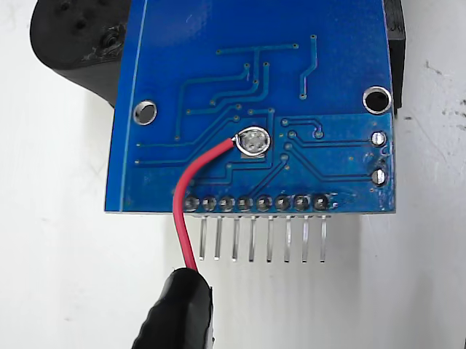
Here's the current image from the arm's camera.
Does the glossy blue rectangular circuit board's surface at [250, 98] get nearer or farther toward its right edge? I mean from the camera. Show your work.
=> Normal (right, down, forward): (-0.25, -0.23, -0.94)
Result: nearer
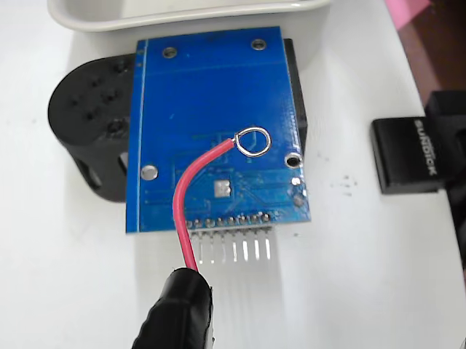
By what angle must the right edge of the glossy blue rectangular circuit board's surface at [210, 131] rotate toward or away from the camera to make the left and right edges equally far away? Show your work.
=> Normal (right, down, forward): (-0.02, -0.51, -0.86)
Result: turn it away from the camera by 4°
